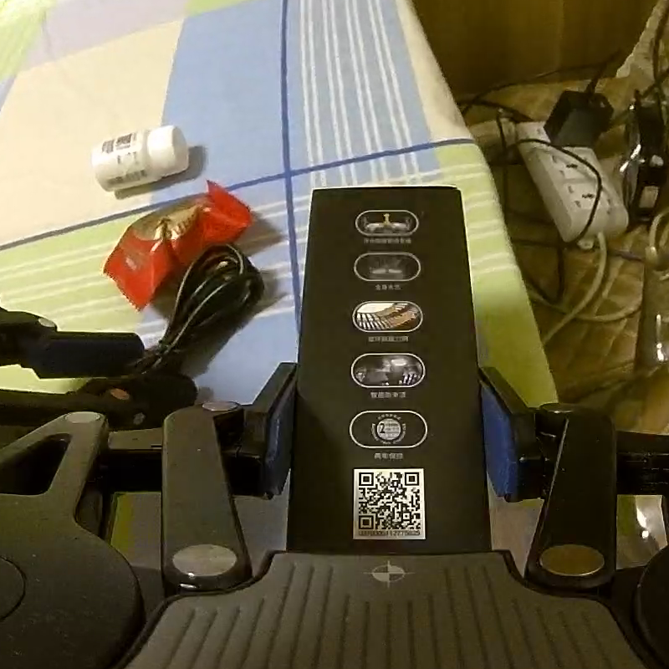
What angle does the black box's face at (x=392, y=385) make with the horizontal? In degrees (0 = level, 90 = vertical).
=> 8 degrees.
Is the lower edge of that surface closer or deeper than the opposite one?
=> Closer.
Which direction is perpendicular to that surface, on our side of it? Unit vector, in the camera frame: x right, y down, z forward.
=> x=-0.09, y=-0.50, z=-0.86
